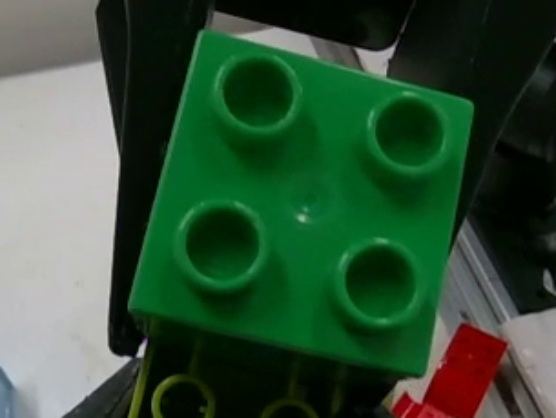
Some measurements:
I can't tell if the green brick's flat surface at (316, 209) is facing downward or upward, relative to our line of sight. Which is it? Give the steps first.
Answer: Normal (right, down, forward): [0.02, -0.14, -0.99]
Result: Up.
